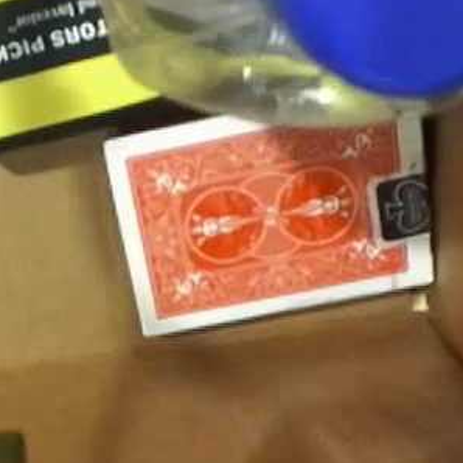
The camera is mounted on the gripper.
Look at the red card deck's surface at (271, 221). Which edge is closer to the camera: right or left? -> left
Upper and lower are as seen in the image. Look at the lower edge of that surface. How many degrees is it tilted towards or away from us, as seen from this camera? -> away by 25 degrees
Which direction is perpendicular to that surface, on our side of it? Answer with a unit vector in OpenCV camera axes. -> (0.14, 0.43, -0.89)
